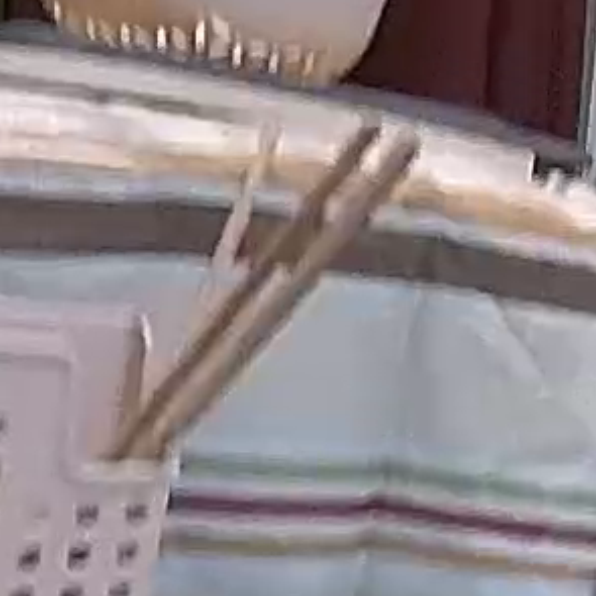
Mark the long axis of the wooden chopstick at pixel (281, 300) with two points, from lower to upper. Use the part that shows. (143, 460) and (414, 137)
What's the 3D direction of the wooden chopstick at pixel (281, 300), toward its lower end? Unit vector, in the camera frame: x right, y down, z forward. (-0.64, 0.73, 0.22)
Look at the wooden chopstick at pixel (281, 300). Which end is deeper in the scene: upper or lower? The lower end.
